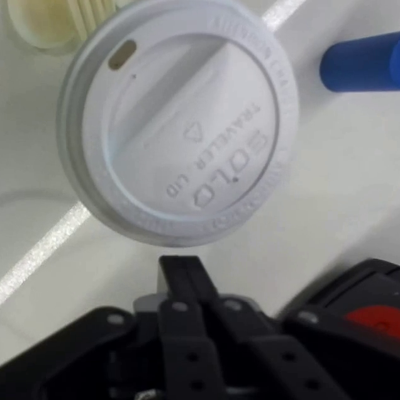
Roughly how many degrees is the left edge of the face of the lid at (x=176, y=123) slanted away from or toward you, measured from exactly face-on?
Toward me by 13 degrees
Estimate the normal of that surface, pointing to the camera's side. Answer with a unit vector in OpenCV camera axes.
x=0.26, y=0.26, z=-0.93
